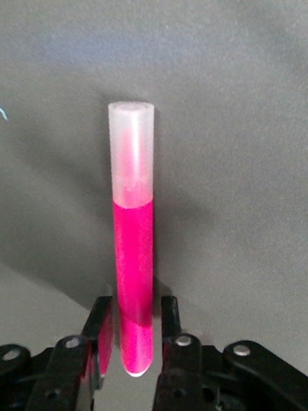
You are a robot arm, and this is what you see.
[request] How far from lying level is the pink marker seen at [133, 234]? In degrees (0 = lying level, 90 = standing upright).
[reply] 2°.
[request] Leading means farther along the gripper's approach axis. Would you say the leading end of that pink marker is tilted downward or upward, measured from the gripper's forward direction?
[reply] Downward.
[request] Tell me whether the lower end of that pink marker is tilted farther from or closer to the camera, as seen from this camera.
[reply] Farther from the camera.
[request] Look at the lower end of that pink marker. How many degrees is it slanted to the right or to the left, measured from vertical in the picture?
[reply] To the right by 1°.
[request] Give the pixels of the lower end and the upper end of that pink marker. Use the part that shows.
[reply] [137, 376] and [130, 102]
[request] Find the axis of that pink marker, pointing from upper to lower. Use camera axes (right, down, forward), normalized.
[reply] x=0.00, y=0.90, z=0.44
